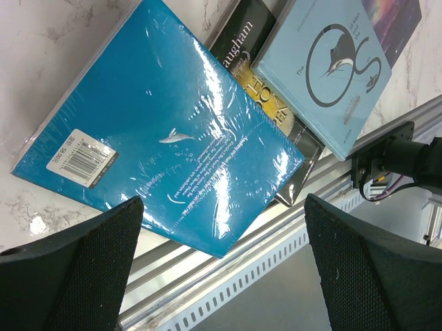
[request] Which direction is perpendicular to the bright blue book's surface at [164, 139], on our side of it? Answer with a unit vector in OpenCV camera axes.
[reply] (0.44, 0.41, -0.80)
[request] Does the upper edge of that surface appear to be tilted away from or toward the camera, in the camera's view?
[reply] toward
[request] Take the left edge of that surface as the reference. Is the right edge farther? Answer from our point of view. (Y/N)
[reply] Y
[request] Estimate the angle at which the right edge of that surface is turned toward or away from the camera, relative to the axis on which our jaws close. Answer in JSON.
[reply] {"direction": "away", "degrees": 27}
